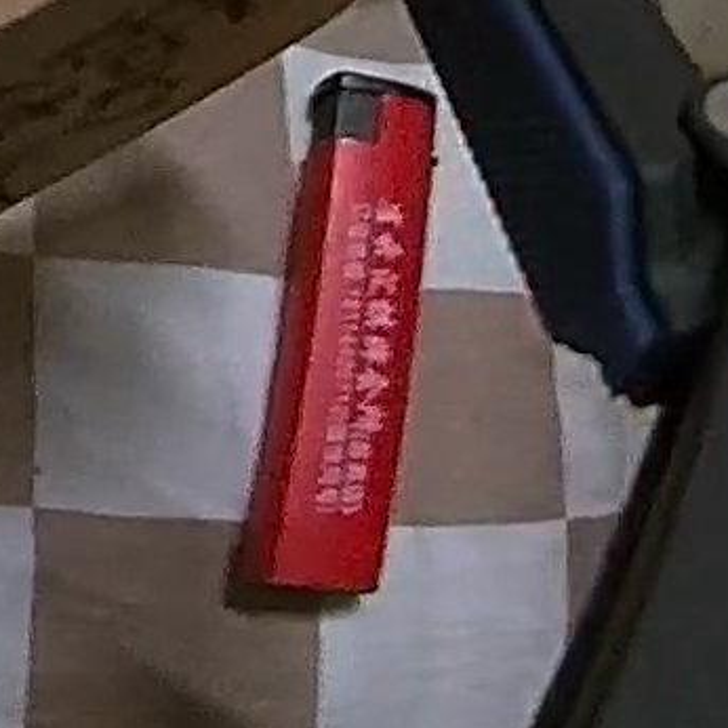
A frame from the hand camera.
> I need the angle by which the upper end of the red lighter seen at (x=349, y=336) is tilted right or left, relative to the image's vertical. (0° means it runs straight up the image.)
7 deg right
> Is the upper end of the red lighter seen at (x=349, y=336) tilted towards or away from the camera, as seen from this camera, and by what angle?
11 deg away
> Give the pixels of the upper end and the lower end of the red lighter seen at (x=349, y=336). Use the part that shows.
(x=372, y=75) and (x=313, y=591)
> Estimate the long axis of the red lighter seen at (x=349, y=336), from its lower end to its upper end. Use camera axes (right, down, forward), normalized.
x=0.07, y=-0.98, z=0.17
